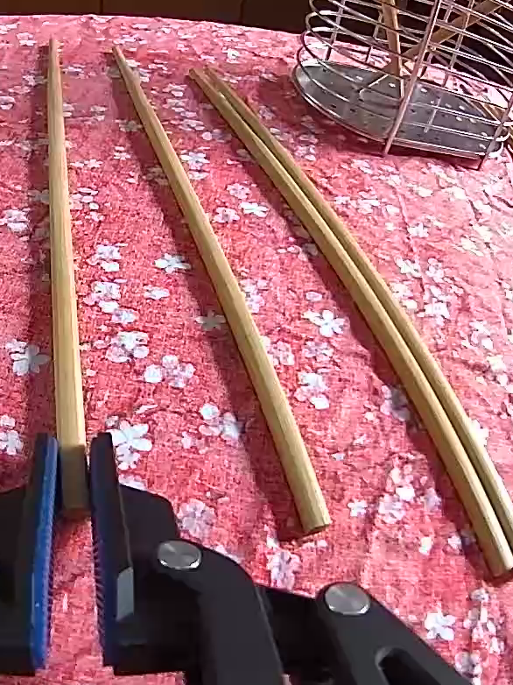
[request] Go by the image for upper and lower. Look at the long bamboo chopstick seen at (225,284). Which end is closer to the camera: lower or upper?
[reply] Lower.
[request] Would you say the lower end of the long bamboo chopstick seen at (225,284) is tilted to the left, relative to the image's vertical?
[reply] Nope.
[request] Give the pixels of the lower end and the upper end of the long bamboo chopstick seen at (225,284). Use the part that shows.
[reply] (316,530) and (111,47)
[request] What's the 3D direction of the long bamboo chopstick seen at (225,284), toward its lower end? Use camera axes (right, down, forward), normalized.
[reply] x=0.33, y=0.79, z=-0.51
